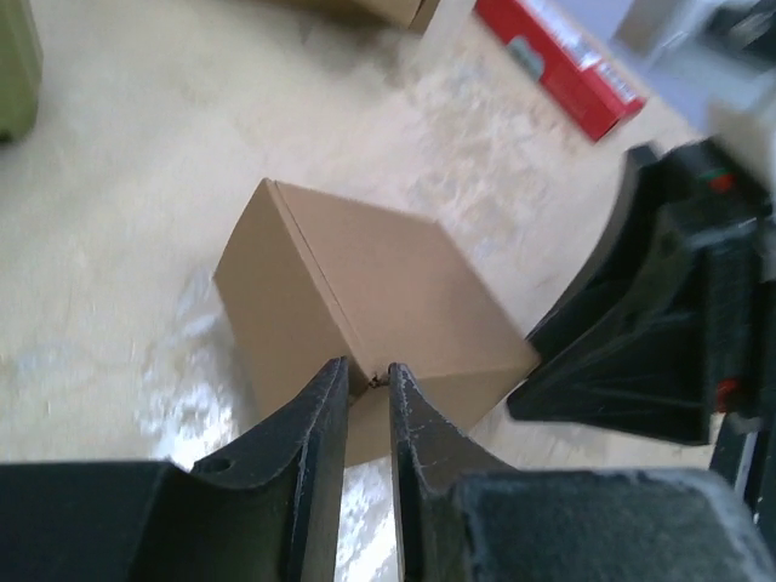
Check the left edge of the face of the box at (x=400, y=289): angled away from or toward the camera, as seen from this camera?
Toward.
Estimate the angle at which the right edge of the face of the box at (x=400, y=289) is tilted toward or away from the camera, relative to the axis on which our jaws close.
Away by 31°.
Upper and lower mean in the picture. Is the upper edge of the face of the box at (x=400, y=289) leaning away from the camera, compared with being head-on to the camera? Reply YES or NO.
YES
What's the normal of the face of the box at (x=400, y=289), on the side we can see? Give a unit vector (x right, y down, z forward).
(0.52, -0.64, -0.56)
